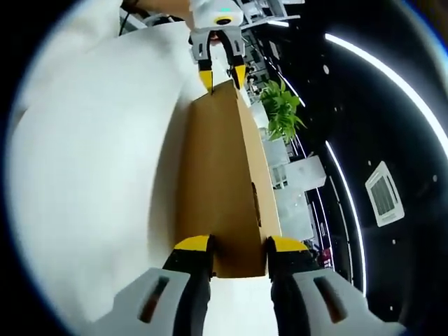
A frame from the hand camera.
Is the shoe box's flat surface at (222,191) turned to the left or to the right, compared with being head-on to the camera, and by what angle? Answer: to the left by 32 deg
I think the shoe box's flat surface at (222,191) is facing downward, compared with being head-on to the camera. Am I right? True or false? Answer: false
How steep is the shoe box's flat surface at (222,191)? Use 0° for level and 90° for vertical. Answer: 88 deg
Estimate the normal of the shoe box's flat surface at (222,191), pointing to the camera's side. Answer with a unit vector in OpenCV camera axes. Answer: [-0.50, -0.45, -0.74]
